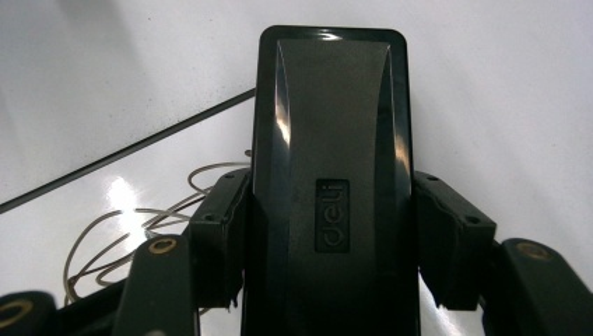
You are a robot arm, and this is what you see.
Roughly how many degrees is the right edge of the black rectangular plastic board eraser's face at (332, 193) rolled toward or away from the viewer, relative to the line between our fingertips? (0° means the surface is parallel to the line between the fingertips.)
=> 0°
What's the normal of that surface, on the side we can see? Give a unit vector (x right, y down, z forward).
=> (0.01, -0.16, -0.99)
